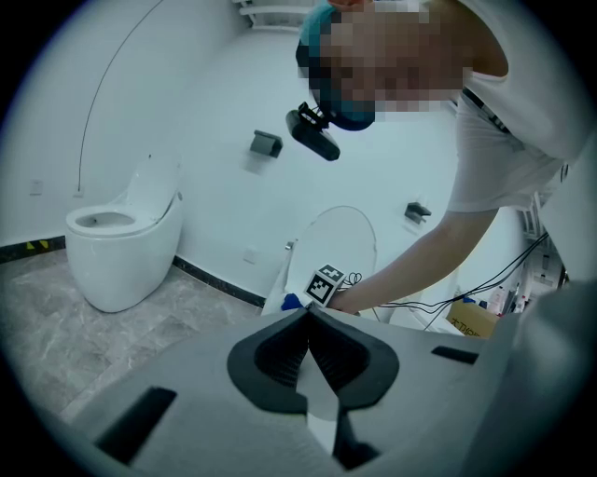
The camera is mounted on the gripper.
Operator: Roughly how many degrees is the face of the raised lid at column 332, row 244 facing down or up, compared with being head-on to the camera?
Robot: 3° up.
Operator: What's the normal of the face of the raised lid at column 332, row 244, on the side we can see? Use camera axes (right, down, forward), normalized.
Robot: [0.03, -0.09, -1.00]
